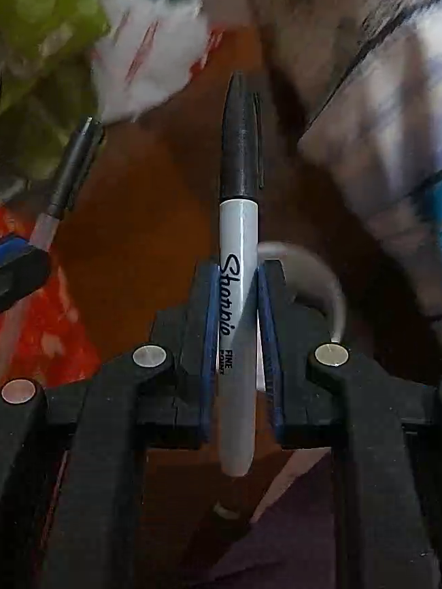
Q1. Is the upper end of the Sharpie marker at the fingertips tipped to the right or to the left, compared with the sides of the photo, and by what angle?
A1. right by 1 deg

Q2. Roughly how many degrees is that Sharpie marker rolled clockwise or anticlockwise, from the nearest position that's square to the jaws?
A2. clockwise by 1 deg

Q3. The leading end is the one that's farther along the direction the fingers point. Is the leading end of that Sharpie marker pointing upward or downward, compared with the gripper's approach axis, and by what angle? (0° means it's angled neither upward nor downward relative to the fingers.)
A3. up by 53 deg

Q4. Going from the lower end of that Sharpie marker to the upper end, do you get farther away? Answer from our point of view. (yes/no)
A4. yes

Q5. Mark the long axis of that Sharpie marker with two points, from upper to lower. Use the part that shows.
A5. (241, 72) and (235, 476)

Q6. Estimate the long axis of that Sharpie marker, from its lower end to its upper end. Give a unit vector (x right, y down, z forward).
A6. (0.02, -1.00, 0.09)

